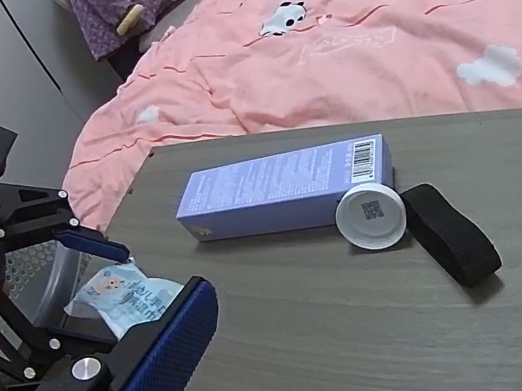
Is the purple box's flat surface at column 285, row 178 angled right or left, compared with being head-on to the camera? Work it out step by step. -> Normal (right, down, forward): [-0.46, -0.60, -0.65]
Result: left
